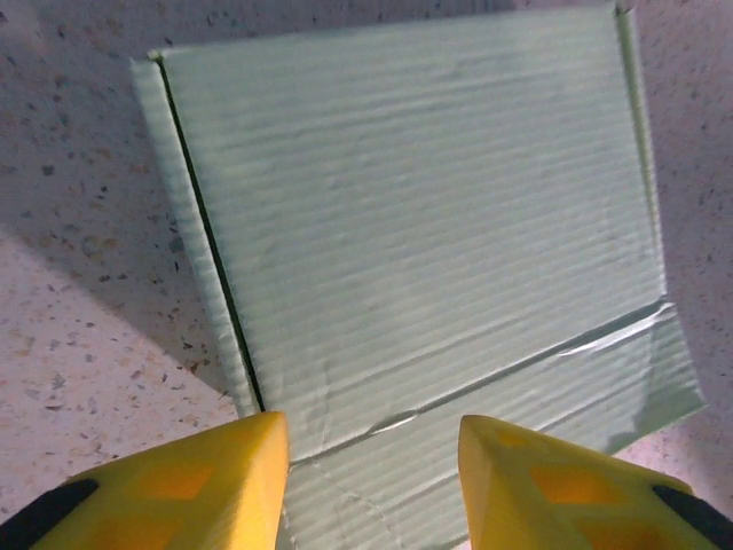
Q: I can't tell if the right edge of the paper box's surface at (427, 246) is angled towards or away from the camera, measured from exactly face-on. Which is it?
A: away from the camera
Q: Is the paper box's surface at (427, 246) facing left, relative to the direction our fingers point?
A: nope
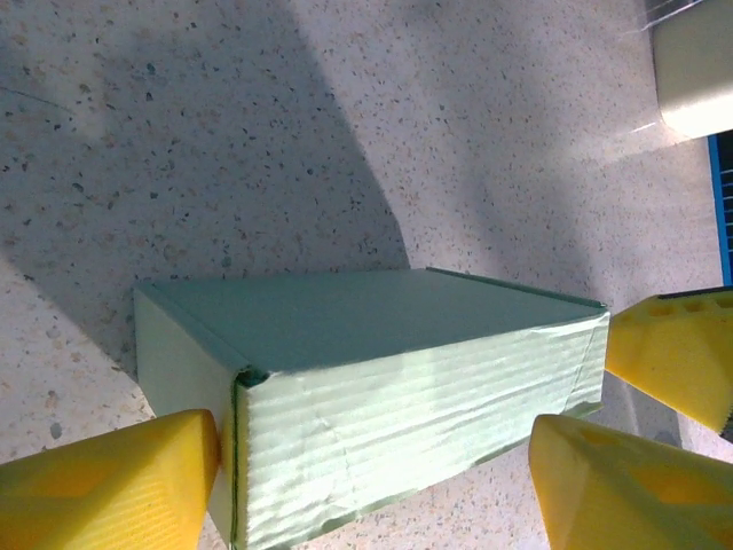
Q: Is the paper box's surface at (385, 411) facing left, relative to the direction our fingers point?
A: nope
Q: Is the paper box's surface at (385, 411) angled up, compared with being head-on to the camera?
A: nope
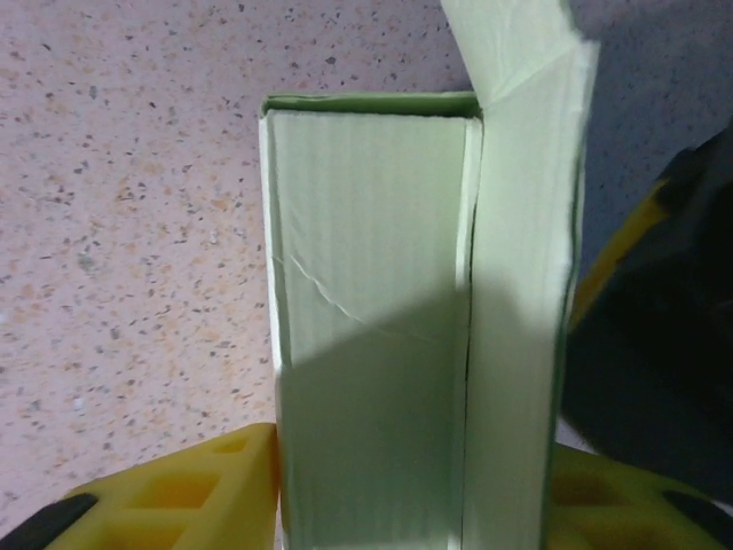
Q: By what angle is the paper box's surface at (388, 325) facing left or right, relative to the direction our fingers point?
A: 3° right
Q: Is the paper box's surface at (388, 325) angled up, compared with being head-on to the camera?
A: nope
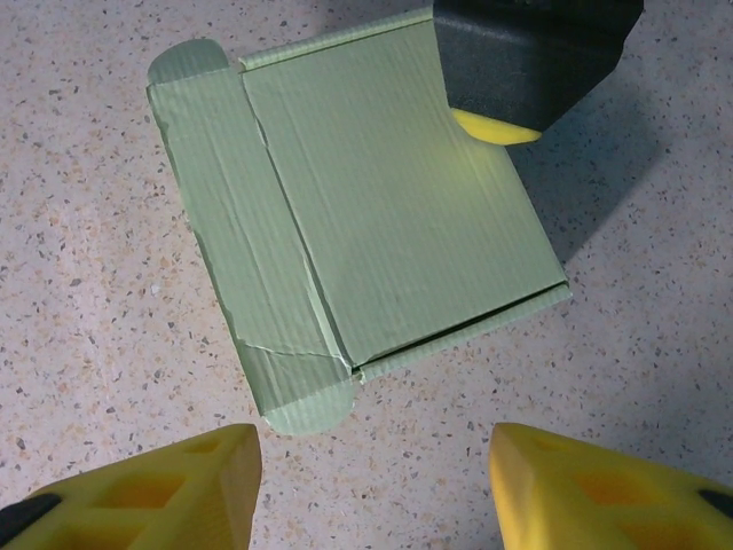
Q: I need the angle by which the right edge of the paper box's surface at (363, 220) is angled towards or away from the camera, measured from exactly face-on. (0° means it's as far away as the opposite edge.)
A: 8° away from the camera
